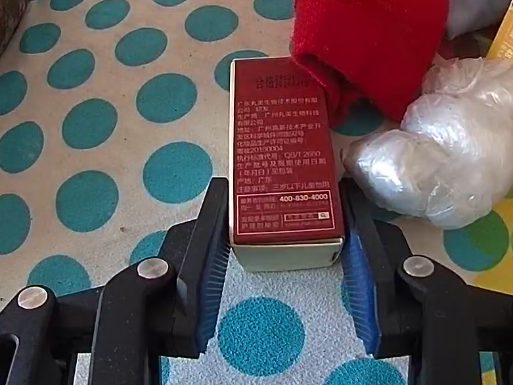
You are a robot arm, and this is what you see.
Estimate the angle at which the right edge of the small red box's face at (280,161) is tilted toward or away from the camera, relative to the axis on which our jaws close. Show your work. Normal (right, down, forward): x=-0.06, y=-0.38, z=-0.92
Line between the fingertips: x=1.00, y=0.01, z=-0.05
Result: Toward by 1°
